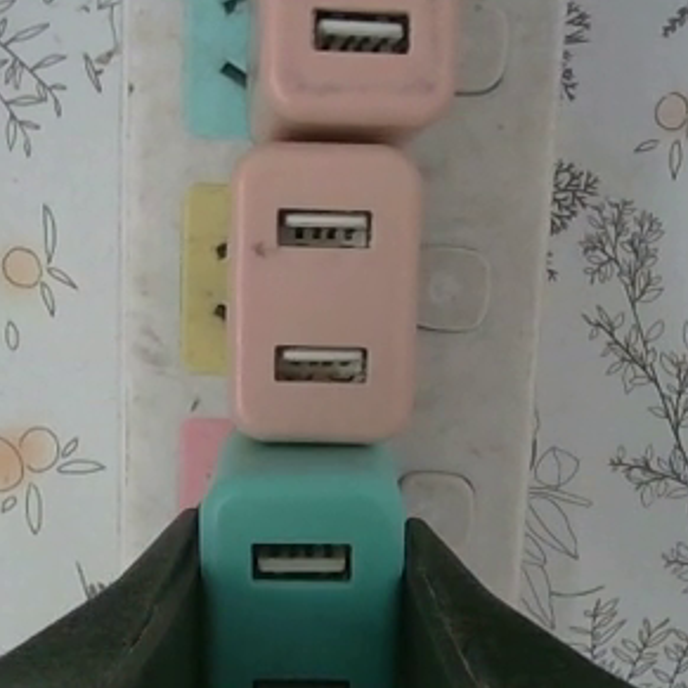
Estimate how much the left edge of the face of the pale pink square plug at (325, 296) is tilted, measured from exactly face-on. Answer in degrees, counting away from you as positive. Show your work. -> Normal (right, down, forward): x=-0.02, y=0.10, z=-1.00
Result: 2
